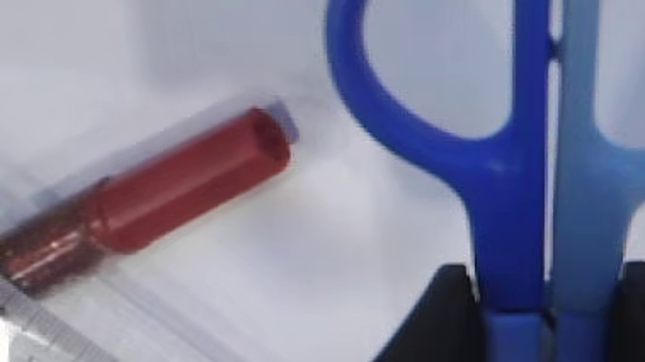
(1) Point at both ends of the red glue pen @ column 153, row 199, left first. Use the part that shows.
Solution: column 4, row 278 and column 283, row 130
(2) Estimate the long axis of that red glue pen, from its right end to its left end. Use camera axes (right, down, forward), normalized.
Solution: (-0.82, 0.43, 0.38)
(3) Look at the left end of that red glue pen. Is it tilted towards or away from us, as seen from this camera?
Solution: away
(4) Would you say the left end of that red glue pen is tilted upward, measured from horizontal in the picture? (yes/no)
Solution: no
